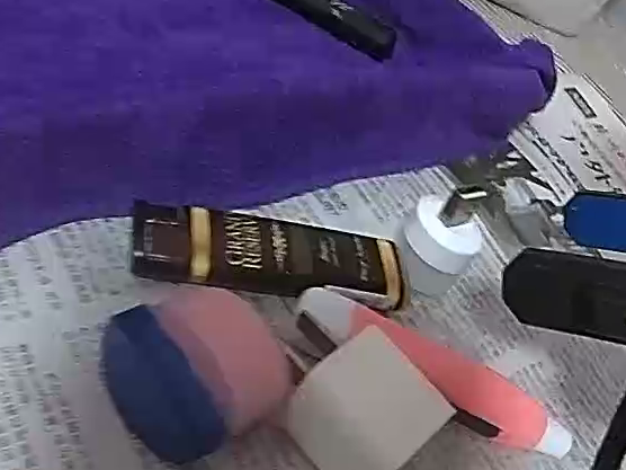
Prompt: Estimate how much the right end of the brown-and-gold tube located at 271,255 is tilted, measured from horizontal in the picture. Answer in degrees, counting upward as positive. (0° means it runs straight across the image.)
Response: -6

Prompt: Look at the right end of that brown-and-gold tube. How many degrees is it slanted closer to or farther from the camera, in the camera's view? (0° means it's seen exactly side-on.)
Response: 20° farther from the camera.

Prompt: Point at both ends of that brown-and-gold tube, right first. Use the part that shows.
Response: 411,272 and 130,241

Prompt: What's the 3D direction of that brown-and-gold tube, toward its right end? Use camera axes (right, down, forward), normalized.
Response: x=0.92, y=0.10, z=0.38

